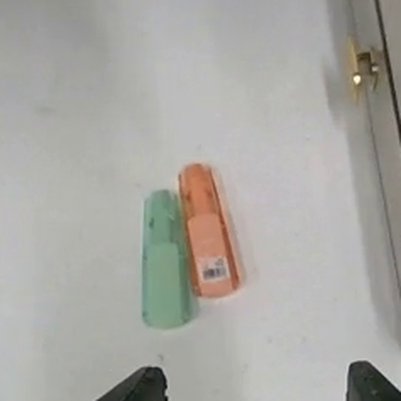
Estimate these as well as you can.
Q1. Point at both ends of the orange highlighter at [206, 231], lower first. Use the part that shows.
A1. [219, 297] and [193, 163]

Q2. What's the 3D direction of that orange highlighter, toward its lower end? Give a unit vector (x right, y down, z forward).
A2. x=0.16, y=0.85, z=-0.51

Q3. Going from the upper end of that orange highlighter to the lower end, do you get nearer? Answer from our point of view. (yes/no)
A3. Yes.

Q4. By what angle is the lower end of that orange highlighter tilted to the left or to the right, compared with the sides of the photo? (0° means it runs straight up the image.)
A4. Right by 11 degrees.

